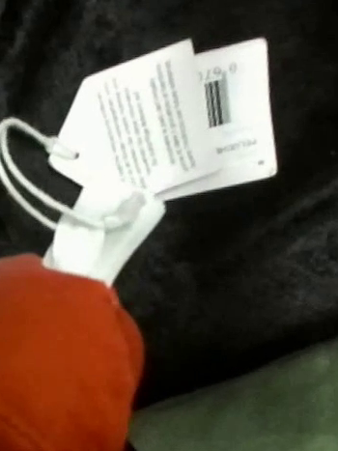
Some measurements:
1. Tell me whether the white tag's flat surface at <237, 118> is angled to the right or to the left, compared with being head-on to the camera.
right
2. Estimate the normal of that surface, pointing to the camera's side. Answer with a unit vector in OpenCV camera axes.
[0.28, 0.16, -0.95]
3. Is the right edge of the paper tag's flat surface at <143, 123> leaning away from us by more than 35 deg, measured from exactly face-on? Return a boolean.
false
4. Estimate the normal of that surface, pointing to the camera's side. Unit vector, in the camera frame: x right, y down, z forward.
[0.29, 0.16, -0.94]
